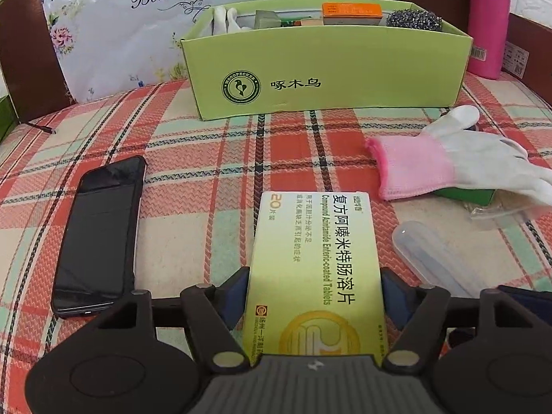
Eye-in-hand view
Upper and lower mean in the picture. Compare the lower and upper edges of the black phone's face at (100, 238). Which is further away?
the upper edge
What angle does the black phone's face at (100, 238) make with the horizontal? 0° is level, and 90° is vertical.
1 degree
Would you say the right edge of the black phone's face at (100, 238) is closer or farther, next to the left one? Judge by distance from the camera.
closer
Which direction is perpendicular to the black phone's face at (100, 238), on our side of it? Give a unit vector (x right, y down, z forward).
(-0.10, -0.65, -0.75)
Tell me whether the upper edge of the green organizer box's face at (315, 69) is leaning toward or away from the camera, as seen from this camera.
toward the camera
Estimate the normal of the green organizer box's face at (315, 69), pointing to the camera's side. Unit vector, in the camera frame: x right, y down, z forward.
(0.05, 0.78, -0.63)
